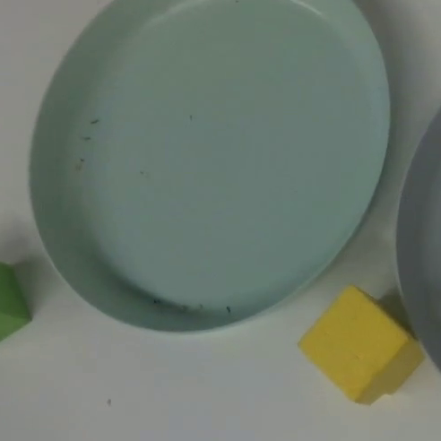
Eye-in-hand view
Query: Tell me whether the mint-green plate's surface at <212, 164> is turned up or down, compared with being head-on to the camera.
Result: Up
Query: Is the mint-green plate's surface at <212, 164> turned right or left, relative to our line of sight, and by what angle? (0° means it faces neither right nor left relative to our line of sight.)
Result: 31° left
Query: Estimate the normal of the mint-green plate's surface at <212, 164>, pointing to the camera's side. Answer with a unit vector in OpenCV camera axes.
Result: x=-0.48, y=-0.28, z=-0.84
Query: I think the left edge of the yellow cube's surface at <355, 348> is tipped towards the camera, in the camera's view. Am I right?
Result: No
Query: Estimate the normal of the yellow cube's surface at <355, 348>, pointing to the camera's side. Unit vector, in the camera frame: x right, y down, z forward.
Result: x=-0.48, y=-0.28, z=-0.83
